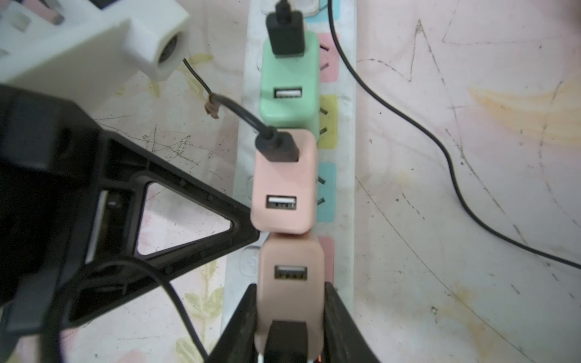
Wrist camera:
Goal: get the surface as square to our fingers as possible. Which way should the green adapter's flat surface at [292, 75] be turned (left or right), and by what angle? turn it 8 deg right
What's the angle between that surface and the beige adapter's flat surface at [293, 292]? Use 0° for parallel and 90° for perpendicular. 4 deg
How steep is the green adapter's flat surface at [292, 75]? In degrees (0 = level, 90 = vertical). 1 deg
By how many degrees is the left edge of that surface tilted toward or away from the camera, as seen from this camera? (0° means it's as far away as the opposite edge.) 7 deg away from the camera
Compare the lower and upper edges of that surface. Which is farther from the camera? the upper edge
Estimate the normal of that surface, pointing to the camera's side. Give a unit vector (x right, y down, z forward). [-0.11, -0.13, -0.99]
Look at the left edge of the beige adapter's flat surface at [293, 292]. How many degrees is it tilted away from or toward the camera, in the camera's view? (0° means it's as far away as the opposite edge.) 2 deg away from the camera
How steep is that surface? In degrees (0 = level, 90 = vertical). 4 deg
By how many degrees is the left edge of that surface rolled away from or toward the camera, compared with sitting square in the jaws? 3 deg away from the camera
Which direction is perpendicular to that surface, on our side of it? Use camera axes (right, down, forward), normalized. [-0.05, -0.15, -0.99]
